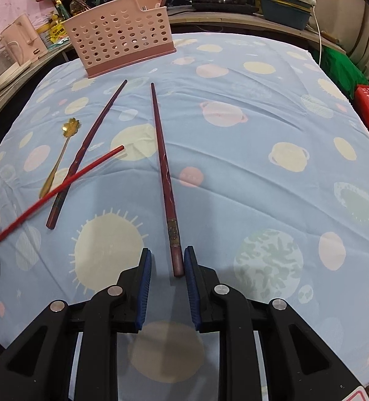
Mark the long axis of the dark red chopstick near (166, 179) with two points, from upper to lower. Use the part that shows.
(152, 83) and (179, 277)

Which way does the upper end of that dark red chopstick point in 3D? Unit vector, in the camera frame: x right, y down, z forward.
(-0.16, -0.87, 0.46)

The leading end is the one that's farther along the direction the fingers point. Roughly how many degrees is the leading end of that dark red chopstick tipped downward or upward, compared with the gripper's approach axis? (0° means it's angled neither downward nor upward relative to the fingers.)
Up by 49 degrees.

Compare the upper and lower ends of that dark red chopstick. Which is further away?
Upper.

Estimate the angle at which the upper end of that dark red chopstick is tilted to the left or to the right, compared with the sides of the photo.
Left by 8 degrees.

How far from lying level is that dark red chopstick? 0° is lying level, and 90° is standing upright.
0 degrees.

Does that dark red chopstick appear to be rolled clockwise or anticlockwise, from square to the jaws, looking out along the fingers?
Anticlockwise.

